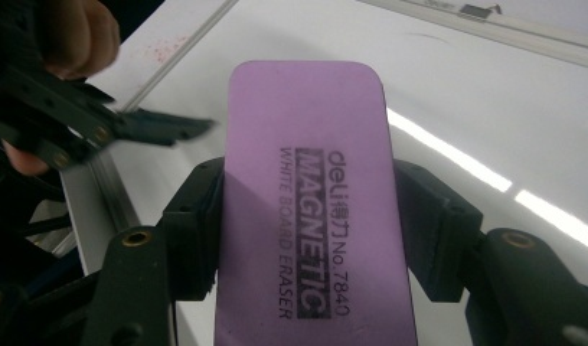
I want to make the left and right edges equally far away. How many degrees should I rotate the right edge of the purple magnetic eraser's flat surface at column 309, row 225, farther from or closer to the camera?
Turn it 6° closer to the camera.

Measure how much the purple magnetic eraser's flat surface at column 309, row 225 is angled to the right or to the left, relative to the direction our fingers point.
1° to the right.

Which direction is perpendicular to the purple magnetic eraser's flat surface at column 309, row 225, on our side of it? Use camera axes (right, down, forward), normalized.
[0.06, -0.27, -0.96]

